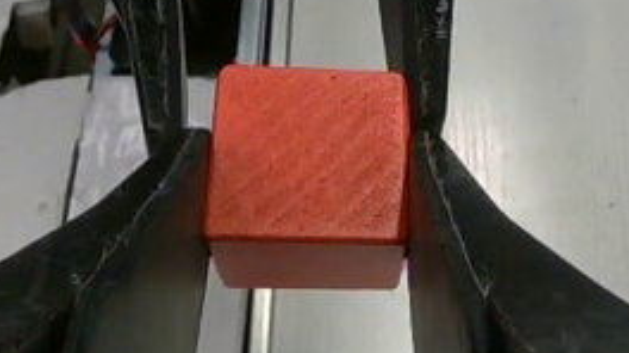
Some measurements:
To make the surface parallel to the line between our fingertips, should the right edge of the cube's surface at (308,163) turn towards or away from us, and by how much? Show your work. Normal (right, down, forward): (0.00, -0.37, -0.93)
Line between the fingertips: (1.00, 0.01, -0.04)
Result: turn it 2 deg towards us
